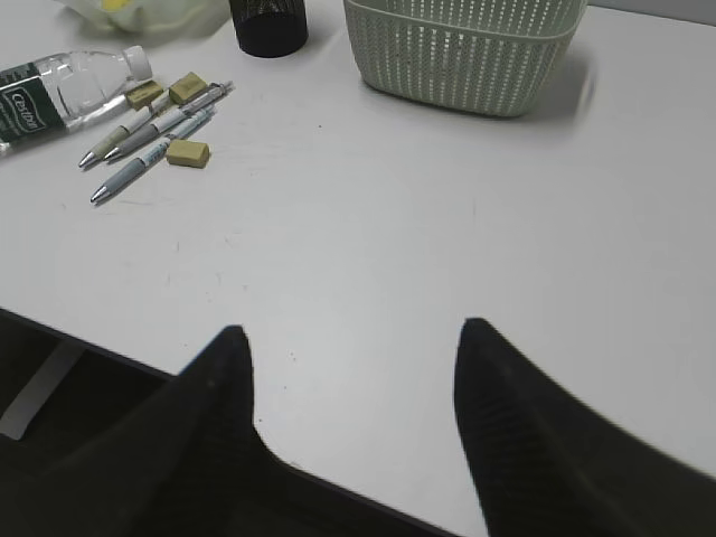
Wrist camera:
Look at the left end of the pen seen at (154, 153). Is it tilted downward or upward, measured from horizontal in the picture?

Downward.

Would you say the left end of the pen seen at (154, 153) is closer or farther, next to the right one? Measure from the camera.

Closer.

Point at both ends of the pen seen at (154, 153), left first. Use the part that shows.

(92, 203) and (212, 106)

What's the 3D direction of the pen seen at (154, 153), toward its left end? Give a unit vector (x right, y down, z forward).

[-0.53, 0.69, -0.48]

